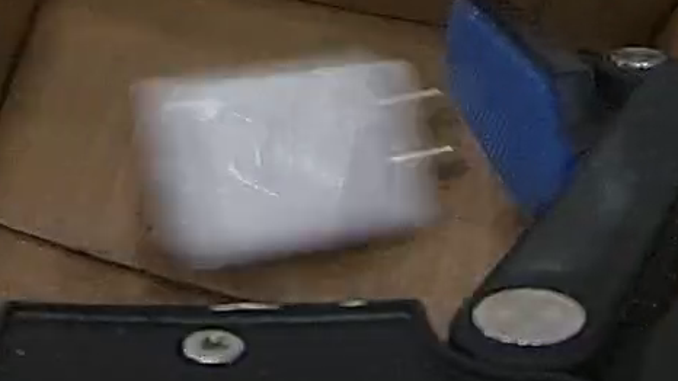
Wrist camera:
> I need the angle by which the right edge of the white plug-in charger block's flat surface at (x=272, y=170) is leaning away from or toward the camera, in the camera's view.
0 degrees
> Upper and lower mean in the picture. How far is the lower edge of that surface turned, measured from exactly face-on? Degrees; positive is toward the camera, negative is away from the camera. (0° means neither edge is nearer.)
5
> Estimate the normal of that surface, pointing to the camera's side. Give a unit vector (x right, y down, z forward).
[0.05, -0.07, -1.00]
